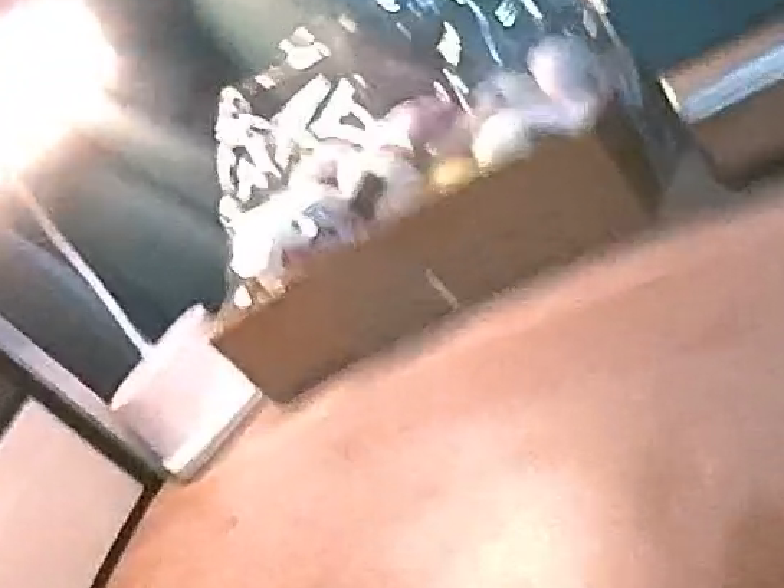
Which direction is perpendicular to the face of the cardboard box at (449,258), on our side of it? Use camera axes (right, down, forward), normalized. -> [-0.29, 0.58, -0.76]
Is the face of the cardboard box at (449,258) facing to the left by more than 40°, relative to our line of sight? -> No.
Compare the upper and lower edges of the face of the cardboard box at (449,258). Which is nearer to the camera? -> Upper.
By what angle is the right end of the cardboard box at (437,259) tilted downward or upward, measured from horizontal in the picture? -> Up by 27°.
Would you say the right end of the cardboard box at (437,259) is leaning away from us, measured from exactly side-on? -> No.
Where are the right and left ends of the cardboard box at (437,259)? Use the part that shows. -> (654,164) and (235,381)
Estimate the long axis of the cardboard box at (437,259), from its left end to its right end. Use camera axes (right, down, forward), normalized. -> [0.72, -0.39, -0.57]
